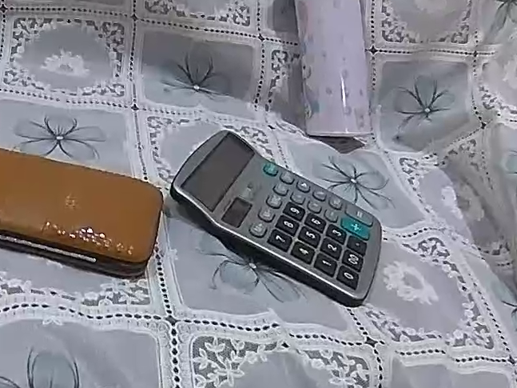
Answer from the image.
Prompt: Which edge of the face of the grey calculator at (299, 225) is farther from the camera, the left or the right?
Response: right

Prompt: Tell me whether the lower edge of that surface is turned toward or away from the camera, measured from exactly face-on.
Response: toward

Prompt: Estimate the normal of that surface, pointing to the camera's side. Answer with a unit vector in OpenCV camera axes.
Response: (0.35, -0.78, -0.52)

